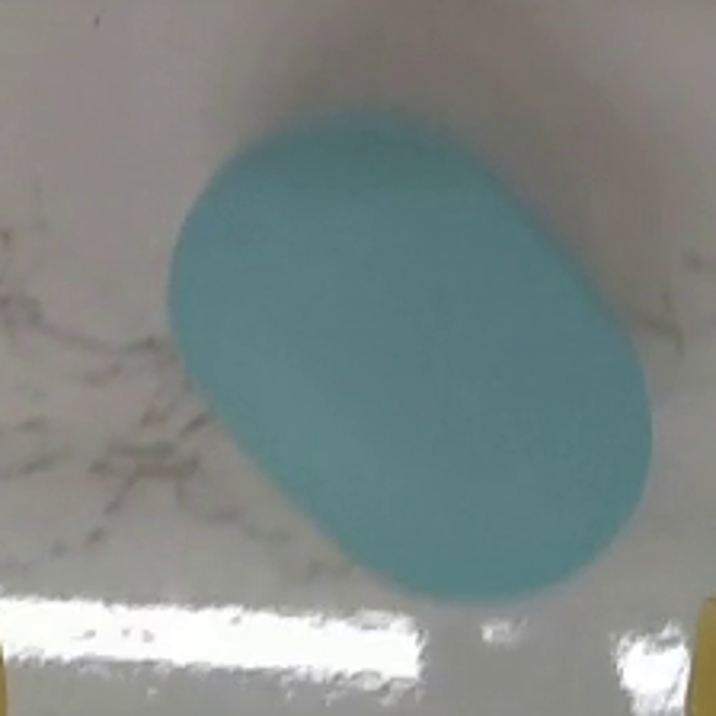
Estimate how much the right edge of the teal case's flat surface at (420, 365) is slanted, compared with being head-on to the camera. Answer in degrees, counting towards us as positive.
1
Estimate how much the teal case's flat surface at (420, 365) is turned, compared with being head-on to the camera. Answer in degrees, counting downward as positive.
17
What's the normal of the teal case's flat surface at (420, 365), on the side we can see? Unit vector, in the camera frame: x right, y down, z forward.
(-0.07, 0.28, -0.96)
